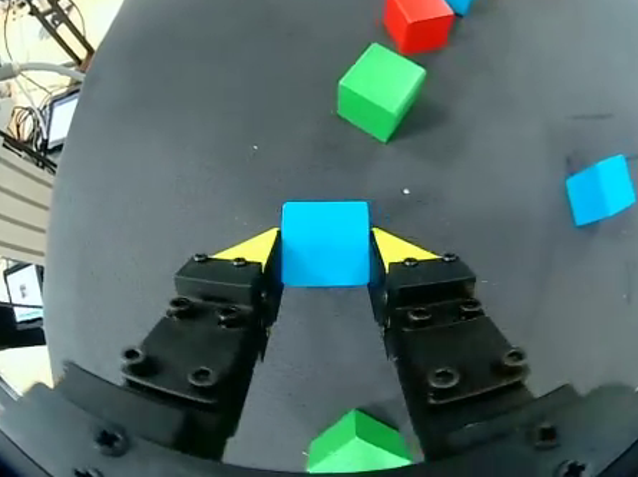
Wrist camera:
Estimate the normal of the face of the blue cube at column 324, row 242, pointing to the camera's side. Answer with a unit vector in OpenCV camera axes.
[0.01, -0.09, -1.00]
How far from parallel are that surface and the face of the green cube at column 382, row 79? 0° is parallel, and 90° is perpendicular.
4 degrees
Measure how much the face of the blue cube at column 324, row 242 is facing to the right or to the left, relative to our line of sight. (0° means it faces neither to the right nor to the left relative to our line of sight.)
Right by 2 degrees
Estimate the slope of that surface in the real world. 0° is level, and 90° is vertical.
4 degrees
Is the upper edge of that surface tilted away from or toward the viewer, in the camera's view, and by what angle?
Away by 5 degrees
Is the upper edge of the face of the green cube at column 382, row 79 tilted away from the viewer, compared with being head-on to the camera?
Yep
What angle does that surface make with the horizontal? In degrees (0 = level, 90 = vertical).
0 degrees
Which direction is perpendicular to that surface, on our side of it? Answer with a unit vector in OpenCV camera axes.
[-0.05, -0.08, -1.00]
